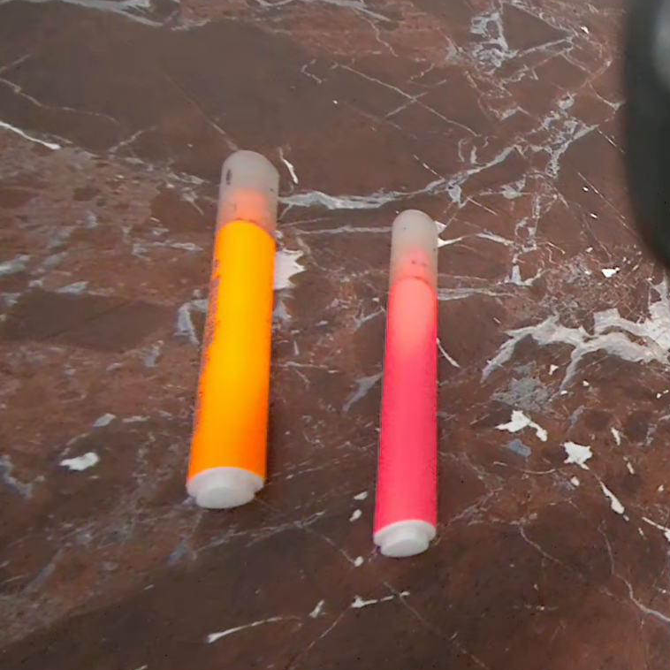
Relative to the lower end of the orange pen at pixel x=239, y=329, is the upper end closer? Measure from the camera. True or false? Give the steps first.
Ends: upper x=255, y=152; lower x=224, y=508
Axis, lower to upper (right, down, forward): [0.01, -0.78, 0.63]
Result: false
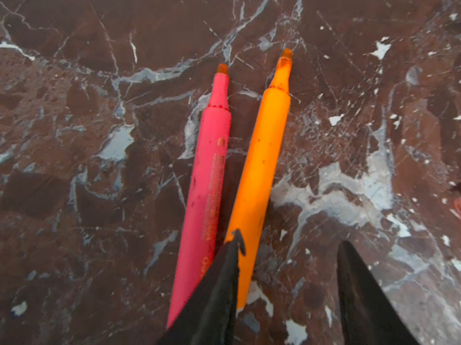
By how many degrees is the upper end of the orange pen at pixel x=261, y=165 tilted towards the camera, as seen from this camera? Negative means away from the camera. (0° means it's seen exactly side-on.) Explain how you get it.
Ends: upper x=285, y=48; lower x=232, y=307
Axis, lower to upper (right, down, forward): [0.22, -0.97, 0.03]
Result: -5
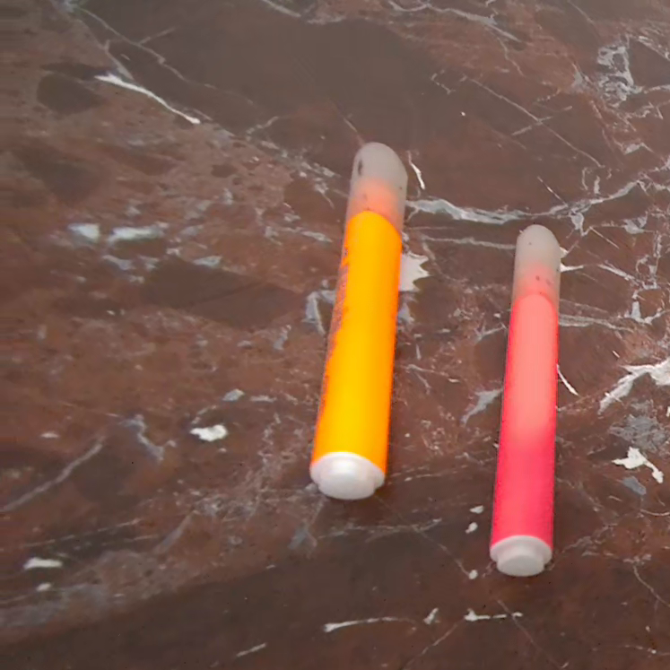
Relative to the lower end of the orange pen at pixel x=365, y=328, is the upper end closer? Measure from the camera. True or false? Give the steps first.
Ends: upper x=384, y=145; lower x=347, y=499
Axis, lower to upper (right, down, forward): [0.14, -0.71, 0.69]
Result: false
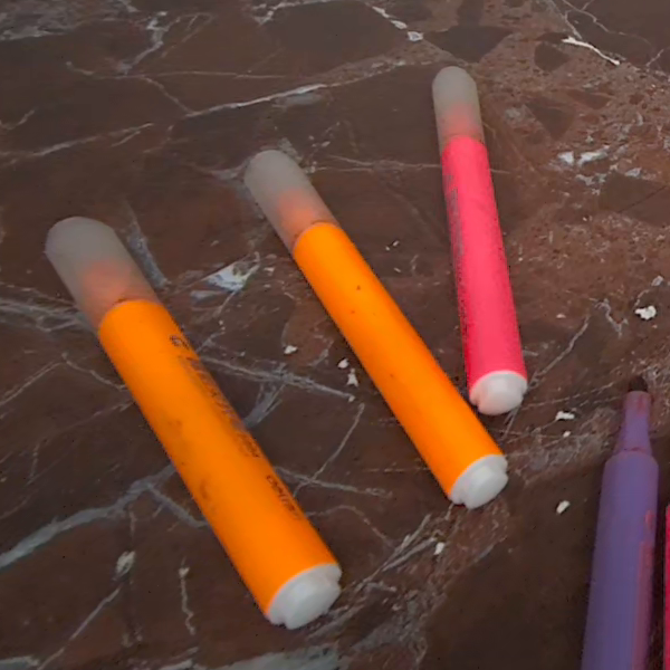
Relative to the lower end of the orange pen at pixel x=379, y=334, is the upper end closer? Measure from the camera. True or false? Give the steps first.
Ends: upper x=258, y=153; lower x=490, y=499
Axis, lower to upper (right, down, forward): [-0.41, -0.68, 0.61]
Result: false
